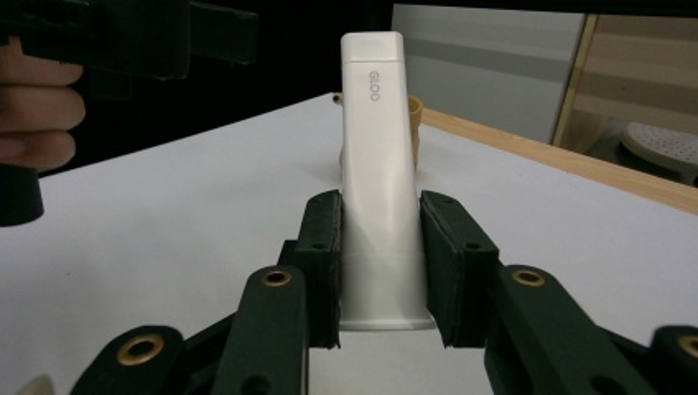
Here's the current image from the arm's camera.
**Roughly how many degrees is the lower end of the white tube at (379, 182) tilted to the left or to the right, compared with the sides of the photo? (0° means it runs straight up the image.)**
4° to the right

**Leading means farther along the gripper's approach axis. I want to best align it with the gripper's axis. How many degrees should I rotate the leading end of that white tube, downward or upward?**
turn it 53° downward

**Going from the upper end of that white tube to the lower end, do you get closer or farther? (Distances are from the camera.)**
closer

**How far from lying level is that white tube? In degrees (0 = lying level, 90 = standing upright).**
38°

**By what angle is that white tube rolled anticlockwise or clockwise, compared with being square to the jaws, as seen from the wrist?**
2° anticlockwise

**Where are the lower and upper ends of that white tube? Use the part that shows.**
(388, 329) and (370, 31)

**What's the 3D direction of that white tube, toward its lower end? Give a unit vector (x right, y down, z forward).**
[0.03, 0.94, -0.33]

